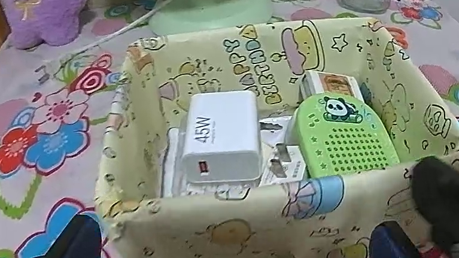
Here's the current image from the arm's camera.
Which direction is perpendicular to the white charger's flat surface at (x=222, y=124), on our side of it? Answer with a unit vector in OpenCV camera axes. (-0.07, -0.70, -0.71)
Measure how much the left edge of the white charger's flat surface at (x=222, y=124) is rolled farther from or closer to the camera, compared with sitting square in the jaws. 4 deg farther
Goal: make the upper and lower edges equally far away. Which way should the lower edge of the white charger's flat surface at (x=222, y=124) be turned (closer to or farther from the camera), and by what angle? turn it 45 deg farther from the camera
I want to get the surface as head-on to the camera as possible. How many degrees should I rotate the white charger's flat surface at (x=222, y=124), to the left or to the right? turn it 6 deg right
